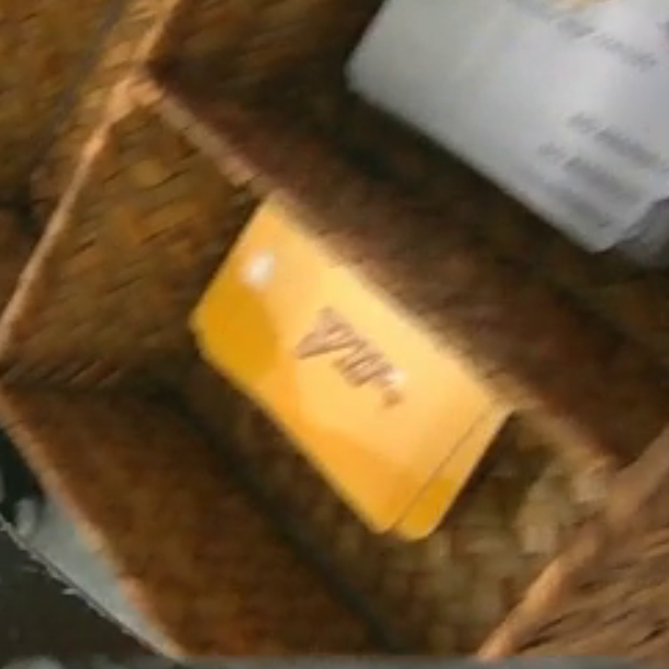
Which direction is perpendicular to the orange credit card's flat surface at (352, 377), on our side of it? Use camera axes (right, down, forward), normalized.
x=-0.61, y=-0.05, z=-0.79

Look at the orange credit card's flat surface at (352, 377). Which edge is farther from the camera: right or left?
left

